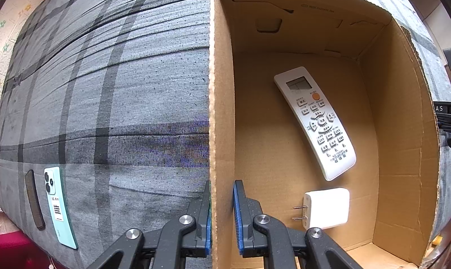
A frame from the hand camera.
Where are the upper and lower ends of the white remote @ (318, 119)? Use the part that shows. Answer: (287, 67) and (343, 174)
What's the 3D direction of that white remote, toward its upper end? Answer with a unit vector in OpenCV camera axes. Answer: x=-0.35, y=-0.88, z=0.31
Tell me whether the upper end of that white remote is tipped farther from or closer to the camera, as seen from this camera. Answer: farther from the camera
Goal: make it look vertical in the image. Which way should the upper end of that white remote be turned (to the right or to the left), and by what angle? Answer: turn it to the right by 28 deg
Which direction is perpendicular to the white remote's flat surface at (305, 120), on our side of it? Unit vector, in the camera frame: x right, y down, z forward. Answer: x=-0.14, y=-0.27, z=-0.95
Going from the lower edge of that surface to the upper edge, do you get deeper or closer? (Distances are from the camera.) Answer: deeper
